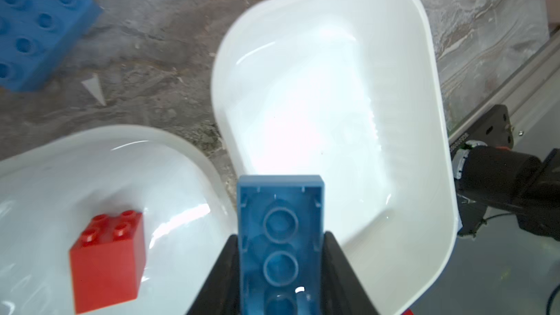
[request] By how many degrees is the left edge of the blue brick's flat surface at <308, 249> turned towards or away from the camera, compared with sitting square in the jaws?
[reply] 1° away
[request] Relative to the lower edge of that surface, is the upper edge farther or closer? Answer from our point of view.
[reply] Closer
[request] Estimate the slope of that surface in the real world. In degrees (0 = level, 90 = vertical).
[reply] 22°
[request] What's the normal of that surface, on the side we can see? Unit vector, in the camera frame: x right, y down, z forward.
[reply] [0.00, 0.15, -0.99]
